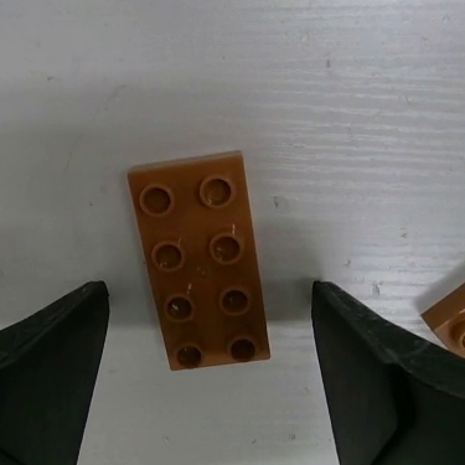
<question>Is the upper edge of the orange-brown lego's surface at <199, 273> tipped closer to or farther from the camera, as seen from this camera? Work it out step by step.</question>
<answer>Normal (right, down, forward): (0.03, 0.28, -0.96)
Result: closer</answer>
